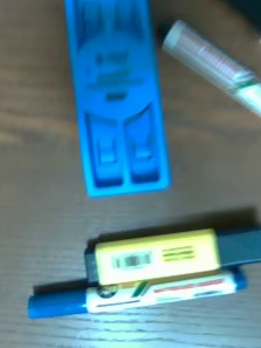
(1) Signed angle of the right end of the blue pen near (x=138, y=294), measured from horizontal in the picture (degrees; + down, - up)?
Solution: -8
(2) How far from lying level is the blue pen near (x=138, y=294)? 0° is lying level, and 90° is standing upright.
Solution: 1 degree.
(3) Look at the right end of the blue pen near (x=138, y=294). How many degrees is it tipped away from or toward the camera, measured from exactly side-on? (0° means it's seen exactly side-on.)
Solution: 6 degrees toward the camera.
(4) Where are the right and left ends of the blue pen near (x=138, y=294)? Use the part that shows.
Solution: (x=246, y=279) and (x=28, y=308)
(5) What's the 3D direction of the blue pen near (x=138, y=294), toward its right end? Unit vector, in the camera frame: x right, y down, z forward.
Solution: (0.99, -0.15, -0.07)
